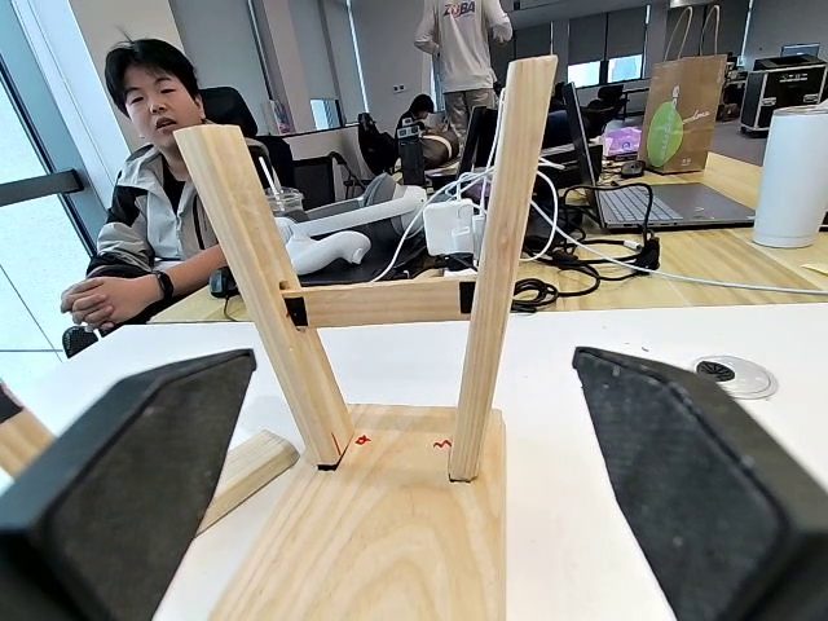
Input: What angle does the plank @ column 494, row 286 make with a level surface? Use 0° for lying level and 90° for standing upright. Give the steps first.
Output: Ends: lower column 461, row 481; upper column 534, row 55
Axis, upper to lower (right, down, forward): x=-0.09, y=0.94, z=0.32
Up: x=-0.14, y=-0.90, z=-0.42
Result: 76 degrees
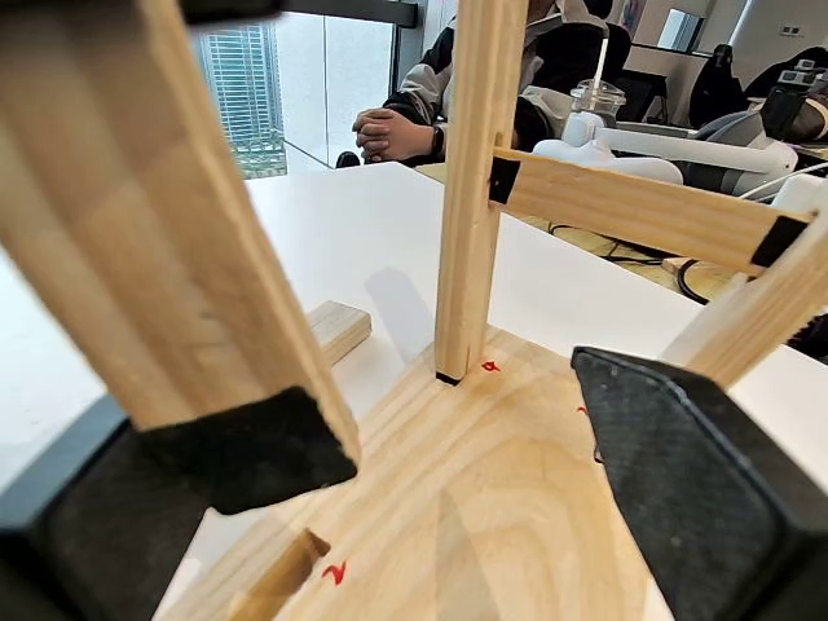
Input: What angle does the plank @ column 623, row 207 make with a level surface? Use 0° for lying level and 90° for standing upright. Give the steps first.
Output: Ends: left column 489, row 173; right column 791, row 252
Axis, right to left (right, down, forward): x=-0.85, y=-0.36, z=0.38
Up: x=0.09, y=-0.82, z=-0.56
Result: 1 degree
